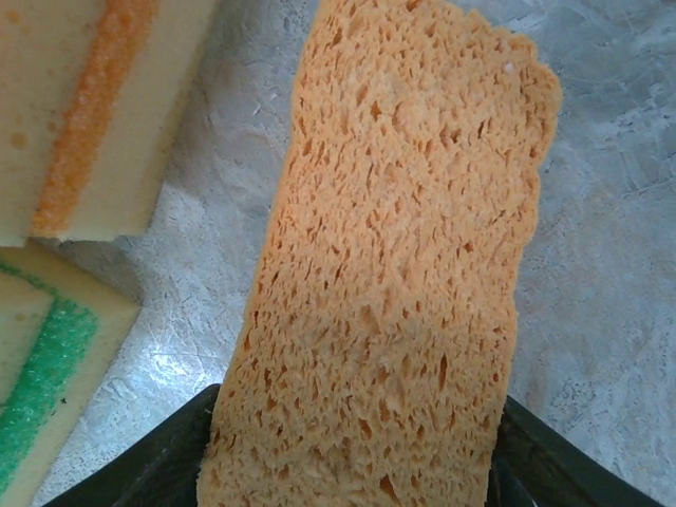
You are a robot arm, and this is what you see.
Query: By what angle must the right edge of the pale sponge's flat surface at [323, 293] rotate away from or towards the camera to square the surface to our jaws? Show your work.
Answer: Normal (right, down, forward): [-0.02, 0.00, -1.00]
Line between the fingertips: [1.00, -0.01, -0.03]
Result: 0 deg
